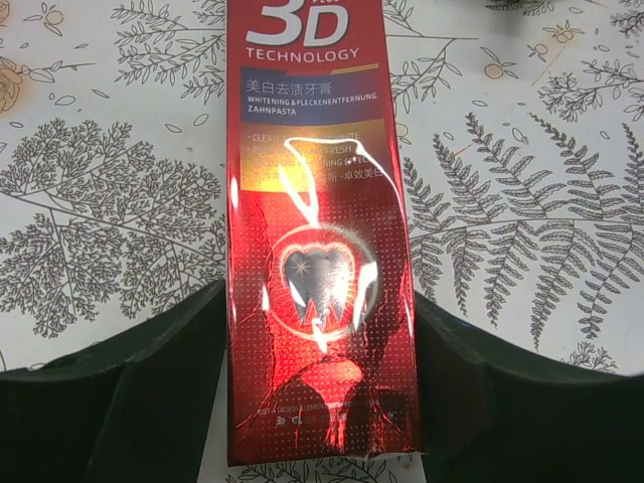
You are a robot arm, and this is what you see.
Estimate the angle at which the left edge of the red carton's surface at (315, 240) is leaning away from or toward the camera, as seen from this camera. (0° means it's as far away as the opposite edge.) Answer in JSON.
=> {"direction": "toward", "degrees": 3}
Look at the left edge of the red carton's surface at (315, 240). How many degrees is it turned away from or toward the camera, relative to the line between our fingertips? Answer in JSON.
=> {"direction": "toward", "degrees": 2}
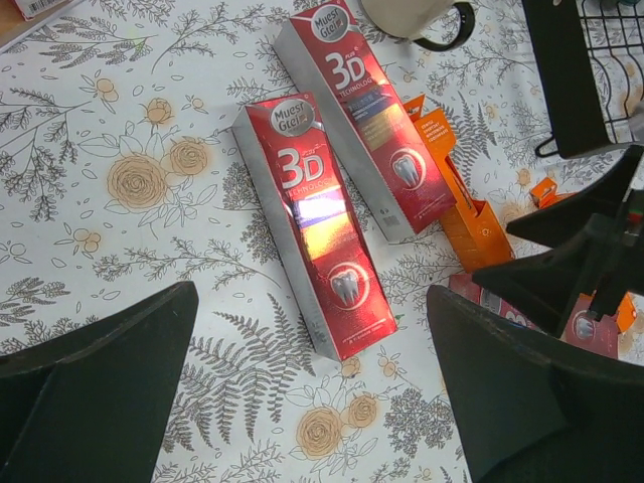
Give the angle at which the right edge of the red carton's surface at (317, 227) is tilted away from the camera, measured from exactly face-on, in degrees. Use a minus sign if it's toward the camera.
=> 23
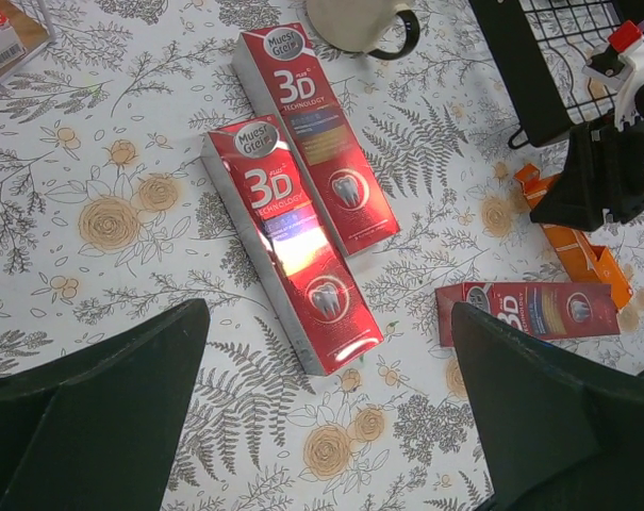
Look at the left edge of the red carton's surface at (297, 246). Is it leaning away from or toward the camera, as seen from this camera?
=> Toward
